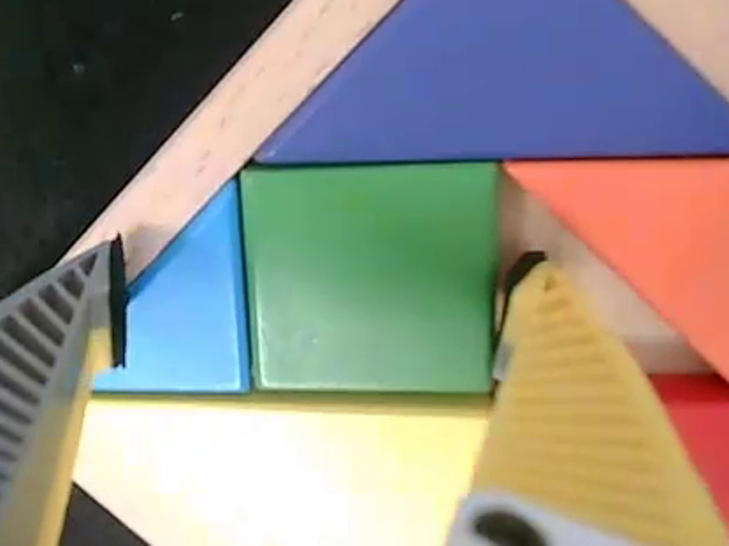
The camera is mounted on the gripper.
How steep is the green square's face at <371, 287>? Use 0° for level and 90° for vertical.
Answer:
1°.
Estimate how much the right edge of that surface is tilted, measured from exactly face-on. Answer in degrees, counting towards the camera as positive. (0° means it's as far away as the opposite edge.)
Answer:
-5
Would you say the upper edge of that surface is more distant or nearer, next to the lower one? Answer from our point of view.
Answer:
Nearer.
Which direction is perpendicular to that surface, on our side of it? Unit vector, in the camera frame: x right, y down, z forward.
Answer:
[0.07, 0.40, -0.92]
